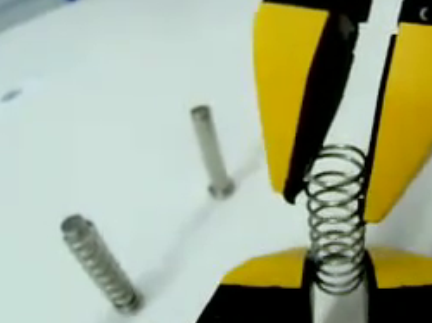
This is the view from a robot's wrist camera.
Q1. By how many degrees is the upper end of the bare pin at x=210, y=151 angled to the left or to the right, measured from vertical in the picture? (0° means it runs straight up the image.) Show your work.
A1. Ends: upper x=199, y=105; lower x=224, y=197
Result: left by 15 deg

